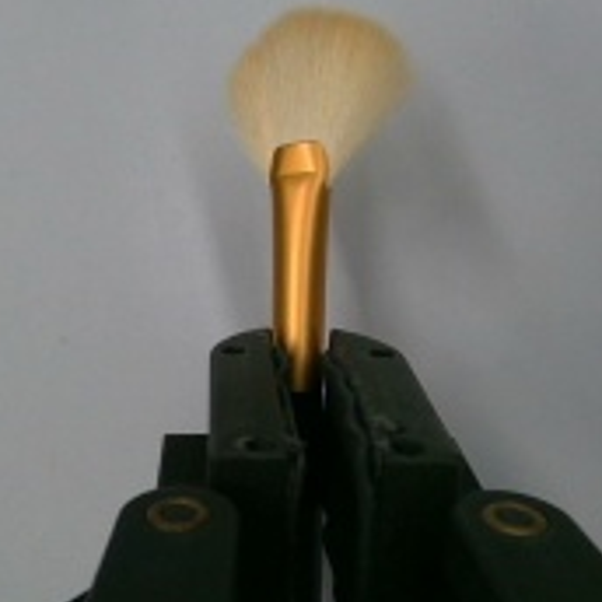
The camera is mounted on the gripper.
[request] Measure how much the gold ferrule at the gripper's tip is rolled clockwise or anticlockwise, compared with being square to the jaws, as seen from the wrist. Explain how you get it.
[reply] Ends: upper (304, 141); lower (302, 390)
Axis, lower to upper (right, down, forward): [0.01, -0.98, -0.21]
Fingers: [-0.10, -0.26, 0.96]
Result: 1° anticlockwise
